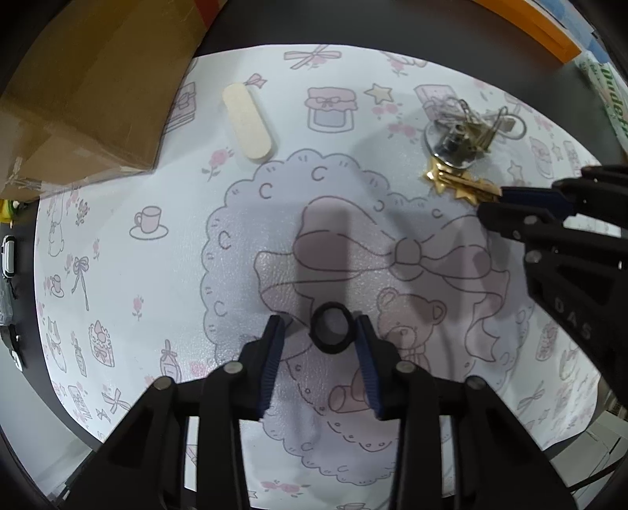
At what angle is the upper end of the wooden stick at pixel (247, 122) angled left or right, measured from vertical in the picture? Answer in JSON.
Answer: {"direction": "left", "degrees": 22}
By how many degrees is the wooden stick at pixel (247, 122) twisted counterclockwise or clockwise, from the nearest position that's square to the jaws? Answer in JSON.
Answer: {"direction": "counterclockwise", "degrees": 25}
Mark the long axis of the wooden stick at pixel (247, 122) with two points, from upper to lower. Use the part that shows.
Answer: (232, 83) and (263, 160)
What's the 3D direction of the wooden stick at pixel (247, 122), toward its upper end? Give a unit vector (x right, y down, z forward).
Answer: x=-0.40, y=-0.92, z=0.02
